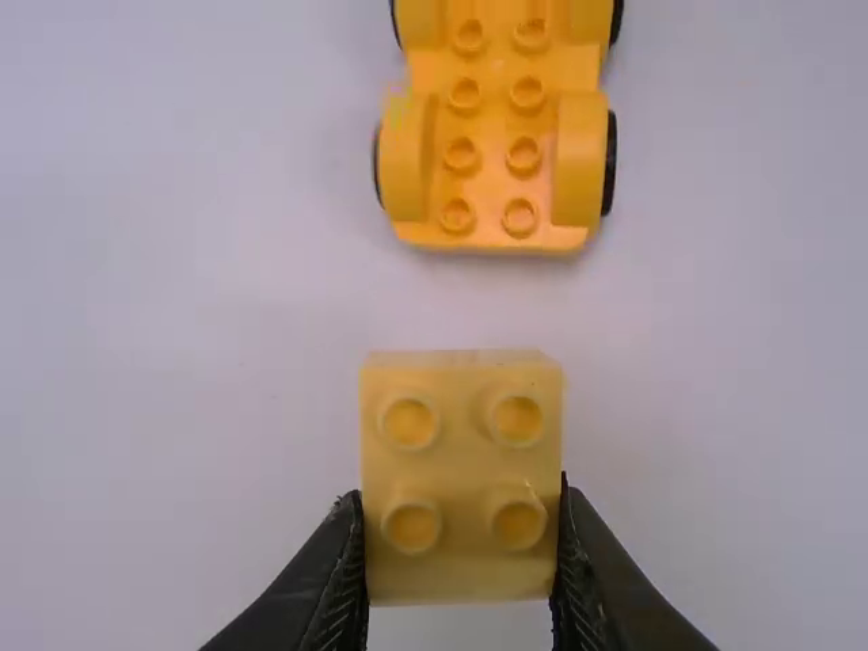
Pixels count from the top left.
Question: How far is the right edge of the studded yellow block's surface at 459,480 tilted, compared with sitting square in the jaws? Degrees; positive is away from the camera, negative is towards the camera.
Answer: 1

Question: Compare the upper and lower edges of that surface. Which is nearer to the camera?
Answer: upper

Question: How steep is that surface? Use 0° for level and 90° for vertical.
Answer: 14 deg

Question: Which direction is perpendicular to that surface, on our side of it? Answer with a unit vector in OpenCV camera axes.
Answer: [-0.01, 0.08, -1.00]

